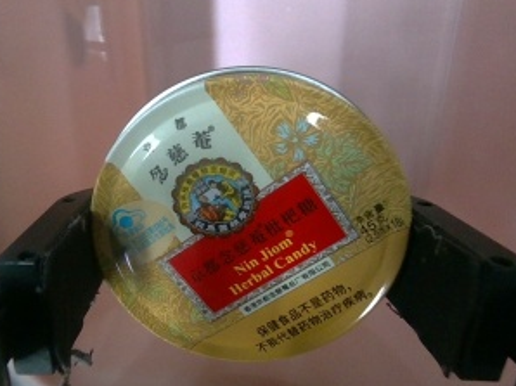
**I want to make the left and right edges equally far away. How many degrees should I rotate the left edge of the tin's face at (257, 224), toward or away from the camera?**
Turn it 5° away from the camera.

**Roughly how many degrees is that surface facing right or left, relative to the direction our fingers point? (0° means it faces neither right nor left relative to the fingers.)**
4° left.

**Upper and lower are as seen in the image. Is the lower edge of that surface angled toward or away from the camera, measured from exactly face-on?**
Away.

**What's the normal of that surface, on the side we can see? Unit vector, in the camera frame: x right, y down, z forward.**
x=0.08, y=0.25, z=-0.96

